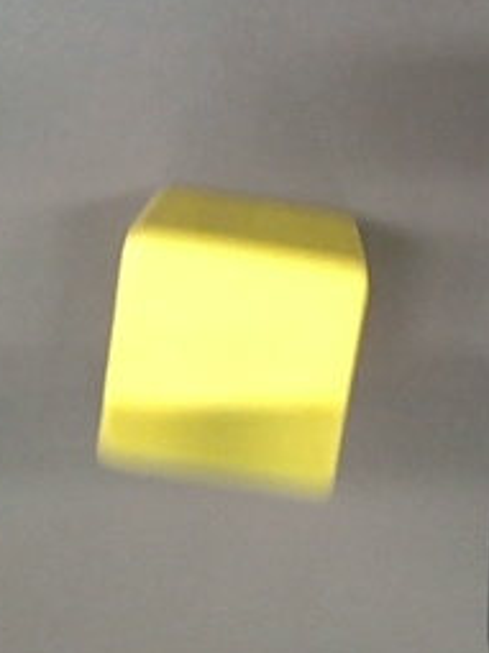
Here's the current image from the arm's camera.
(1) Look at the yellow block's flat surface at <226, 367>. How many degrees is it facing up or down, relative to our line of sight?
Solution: down by 20°
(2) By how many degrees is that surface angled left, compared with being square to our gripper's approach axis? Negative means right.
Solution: 1
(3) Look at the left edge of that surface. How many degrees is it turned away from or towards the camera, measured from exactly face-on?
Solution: away from the camera by 4°
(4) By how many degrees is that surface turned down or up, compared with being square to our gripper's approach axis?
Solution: down by 3°
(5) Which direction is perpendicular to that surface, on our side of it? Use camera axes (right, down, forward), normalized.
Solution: [-0.05, 0.31, -0.95]
